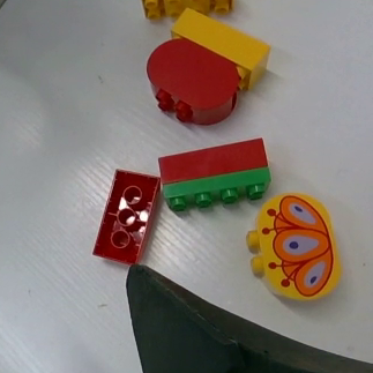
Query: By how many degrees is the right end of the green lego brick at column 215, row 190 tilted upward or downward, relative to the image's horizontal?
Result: 10° up
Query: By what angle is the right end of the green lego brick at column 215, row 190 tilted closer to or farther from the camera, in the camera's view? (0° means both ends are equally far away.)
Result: 3° farther
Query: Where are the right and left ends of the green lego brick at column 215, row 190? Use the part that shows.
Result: column 271, row 180 and column 164, row 199
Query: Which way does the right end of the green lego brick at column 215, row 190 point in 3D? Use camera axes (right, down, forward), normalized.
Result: (0.98, -0.17, -0.01)
